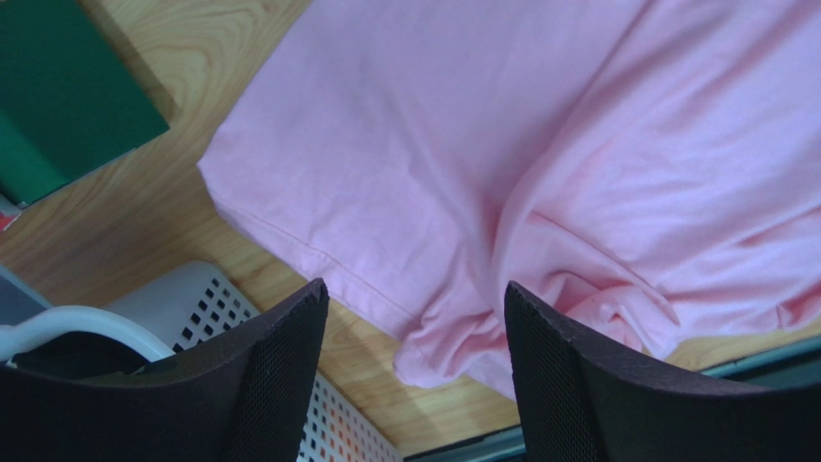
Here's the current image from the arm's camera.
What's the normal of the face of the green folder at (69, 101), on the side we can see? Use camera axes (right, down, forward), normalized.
(0.87, -0.24, -0.42)
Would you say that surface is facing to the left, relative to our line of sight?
no
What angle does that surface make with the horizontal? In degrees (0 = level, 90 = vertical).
79°
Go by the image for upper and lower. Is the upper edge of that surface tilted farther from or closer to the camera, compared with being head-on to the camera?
farther
